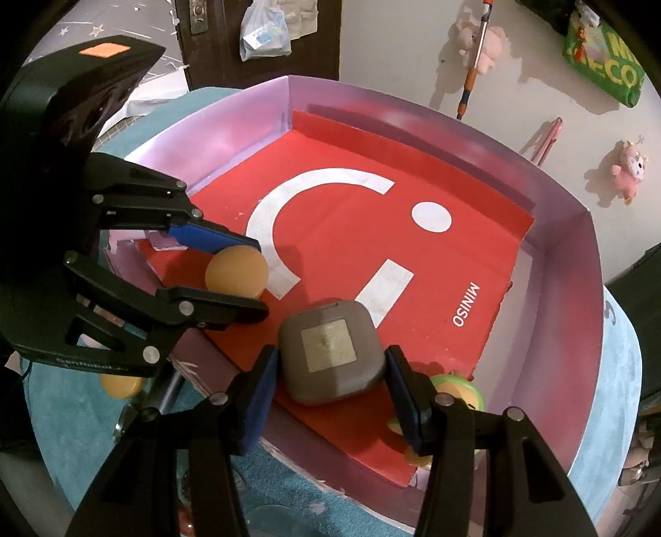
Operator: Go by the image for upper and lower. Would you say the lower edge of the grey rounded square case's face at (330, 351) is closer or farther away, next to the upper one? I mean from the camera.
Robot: Closer.
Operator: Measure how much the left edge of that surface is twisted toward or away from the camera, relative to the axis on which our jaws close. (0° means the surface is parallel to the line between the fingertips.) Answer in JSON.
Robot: {"direction": "away", "degrees": 7}
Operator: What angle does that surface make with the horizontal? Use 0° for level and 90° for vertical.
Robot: 11 degrees.
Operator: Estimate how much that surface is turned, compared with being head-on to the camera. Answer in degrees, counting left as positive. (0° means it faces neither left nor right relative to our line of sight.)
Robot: 7
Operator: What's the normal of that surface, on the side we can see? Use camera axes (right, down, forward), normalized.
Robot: x=-0.12, y=-0.64, z=-0.76
